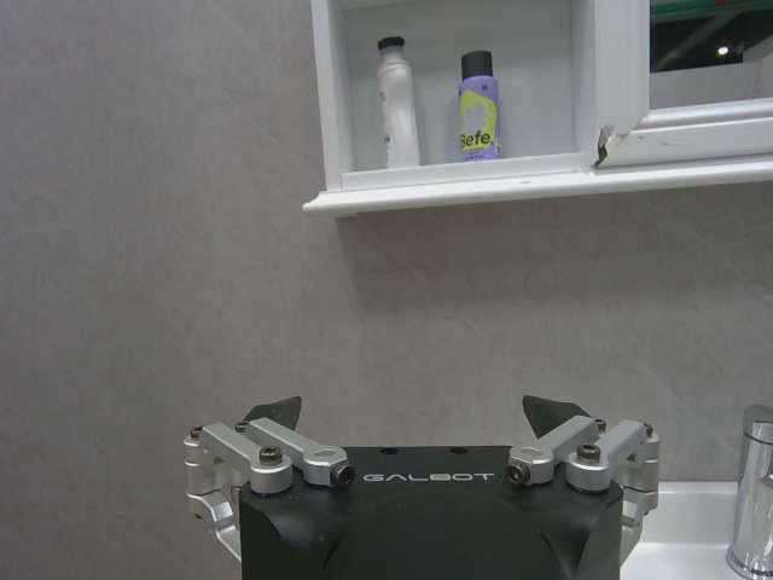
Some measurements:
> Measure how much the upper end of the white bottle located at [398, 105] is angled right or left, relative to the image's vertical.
Left by 6 degrees
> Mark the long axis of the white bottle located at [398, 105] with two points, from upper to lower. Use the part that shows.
[390, 37] and [404, 167]
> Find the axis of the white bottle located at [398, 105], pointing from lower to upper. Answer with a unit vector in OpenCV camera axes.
x=-0.11, y=-0.99, z=-0.10
